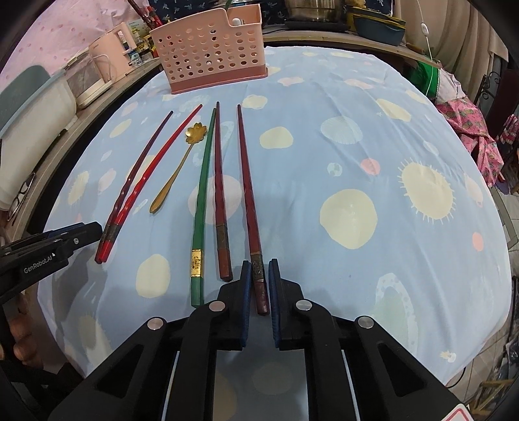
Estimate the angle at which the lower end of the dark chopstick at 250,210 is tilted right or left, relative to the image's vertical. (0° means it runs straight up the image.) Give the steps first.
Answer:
Ends: lower 263,315; upper 238,104
Result: 7 degrees right.
